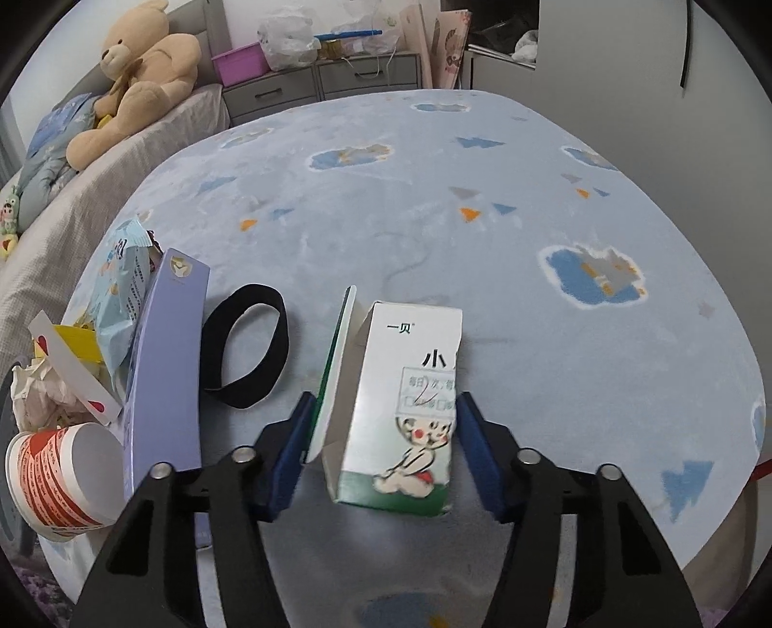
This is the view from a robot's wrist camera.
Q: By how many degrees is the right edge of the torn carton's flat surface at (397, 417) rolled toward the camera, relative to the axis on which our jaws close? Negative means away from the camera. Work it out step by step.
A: Normal (right, down, forward): x=-0.02, y=-0.51, z=-0.86
Line between the fingertips: x=1.00, y=0.00, z=0.00
Result: 2
